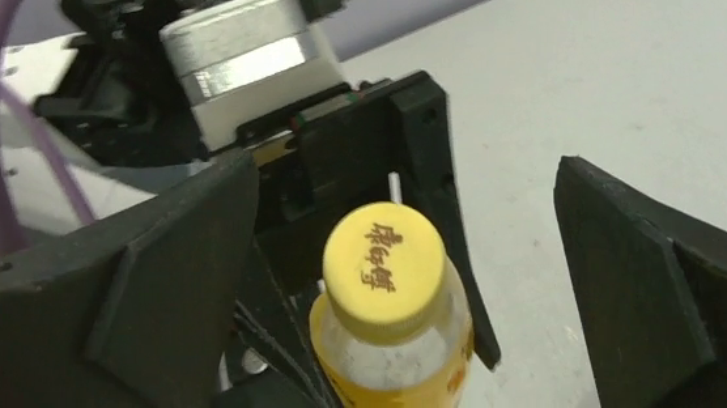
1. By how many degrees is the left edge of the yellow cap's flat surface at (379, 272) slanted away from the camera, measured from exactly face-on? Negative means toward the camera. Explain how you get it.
Normal (right, down, forward): x=-0.12, y=-0.30, z=-0.95
Result: 6
